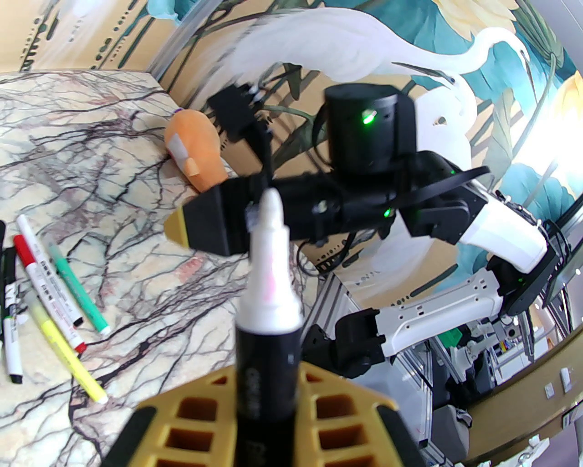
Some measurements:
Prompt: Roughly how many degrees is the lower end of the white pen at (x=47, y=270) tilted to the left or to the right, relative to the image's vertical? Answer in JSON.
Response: {"direction": "right", "degrees": 29}

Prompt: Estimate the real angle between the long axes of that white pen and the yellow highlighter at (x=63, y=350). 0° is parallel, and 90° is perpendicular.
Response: 1 degree.

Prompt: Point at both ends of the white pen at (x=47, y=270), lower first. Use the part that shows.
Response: (x=81, y=324) and (x=20, y=215)

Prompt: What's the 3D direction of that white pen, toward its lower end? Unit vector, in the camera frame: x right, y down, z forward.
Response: x=0.64, y=0.77, z=0.04

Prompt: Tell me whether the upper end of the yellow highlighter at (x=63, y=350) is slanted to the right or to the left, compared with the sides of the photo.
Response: Left.

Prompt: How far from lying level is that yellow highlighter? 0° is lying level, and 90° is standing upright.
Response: 1 degree.

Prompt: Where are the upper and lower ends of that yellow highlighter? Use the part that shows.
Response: (x=27, y=293) and (x=104, y=403)

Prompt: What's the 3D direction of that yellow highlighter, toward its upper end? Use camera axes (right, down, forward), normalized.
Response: x=-0.65, y=-0.76, z=-0.03

